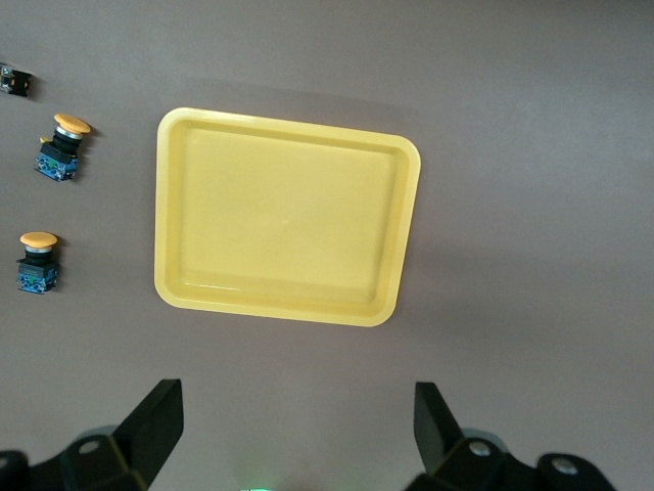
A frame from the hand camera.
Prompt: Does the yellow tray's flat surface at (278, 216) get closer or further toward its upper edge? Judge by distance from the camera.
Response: Closer

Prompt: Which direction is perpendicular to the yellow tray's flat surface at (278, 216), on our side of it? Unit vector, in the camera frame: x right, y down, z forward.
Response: x=0.03, y=0.25, z=-0.97

